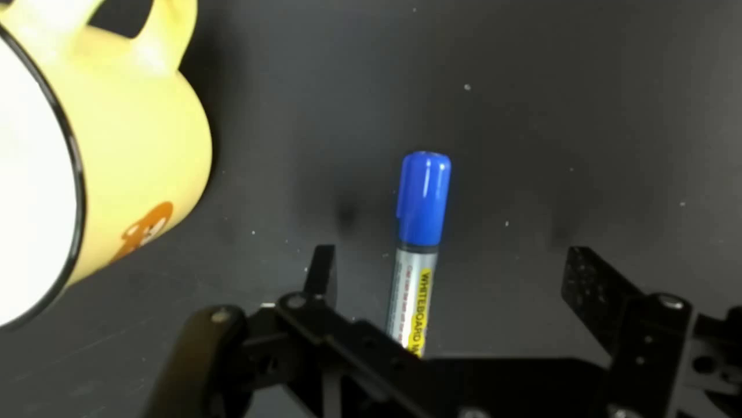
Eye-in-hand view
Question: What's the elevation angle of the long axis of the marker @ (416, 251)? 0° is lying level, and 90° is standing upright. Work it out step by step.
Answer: Ends: upper (428, 151); lower (403, 354)
Axis, lower to upper (right, down, forward): (0.10, -0.98, -0.20)
Up: (-0.08, 0.24, -0.97)
Result: 3°

